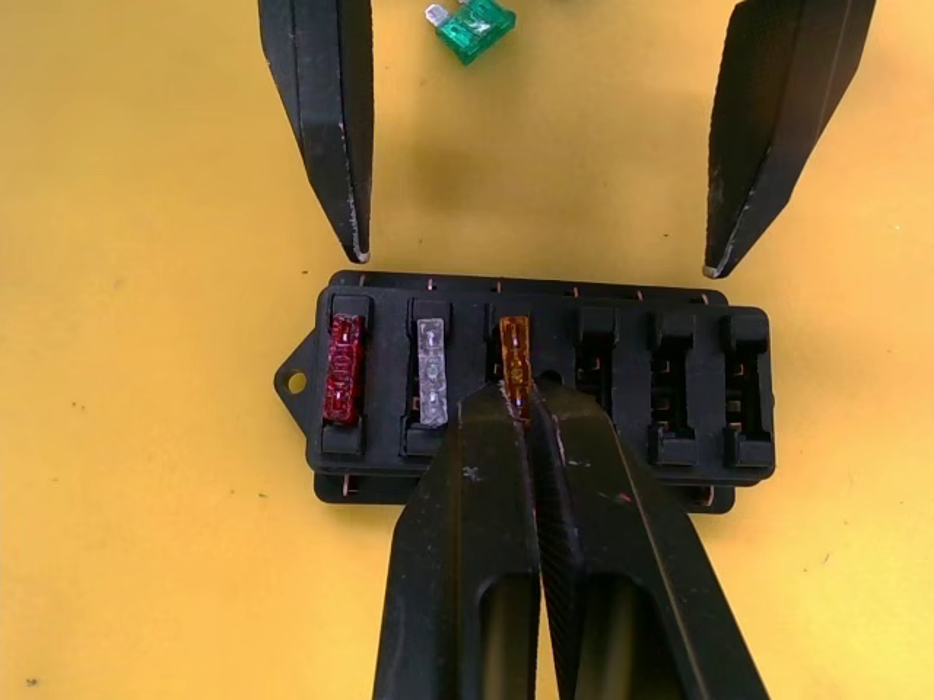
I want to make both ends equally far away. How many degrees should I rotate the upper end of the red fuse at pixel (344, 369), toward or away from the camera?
Turn it 5 deg toward the camera.

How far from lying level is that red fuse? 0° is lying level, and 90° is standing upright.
3 deg.

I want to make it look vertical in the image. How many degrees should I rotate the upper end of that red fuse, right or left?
Turn it 4 deg left.

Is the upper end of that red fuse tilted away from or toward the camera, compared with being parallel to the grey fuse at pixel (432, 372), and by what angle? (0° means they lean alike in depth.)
0 deg.

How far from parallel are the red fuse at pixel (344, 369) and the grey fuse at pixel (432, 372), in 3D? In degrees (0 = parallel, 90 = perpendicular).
5 deg.

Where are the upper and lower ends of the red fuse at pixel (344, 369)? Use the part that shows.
(347, 314) and (340, 424)

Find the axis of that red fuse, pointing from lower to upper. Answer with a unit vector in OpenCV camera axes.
[0.03, -0.99, 0.14]

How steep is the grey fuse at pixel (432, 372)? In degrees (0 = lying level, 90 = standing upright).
4 deg.

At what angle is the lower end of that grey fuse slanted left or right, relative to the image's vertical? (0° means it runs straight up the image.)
2 deg right.

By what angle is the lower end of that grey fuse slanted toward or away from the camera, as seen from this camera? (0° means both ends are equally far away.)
4 deg toward.

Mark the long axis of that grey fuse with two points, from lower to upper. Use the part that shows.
(434, 426) and (430, 318)

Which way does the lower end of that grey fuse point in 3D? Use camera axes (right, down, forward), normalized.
[0.04, 0.99, -0.11]

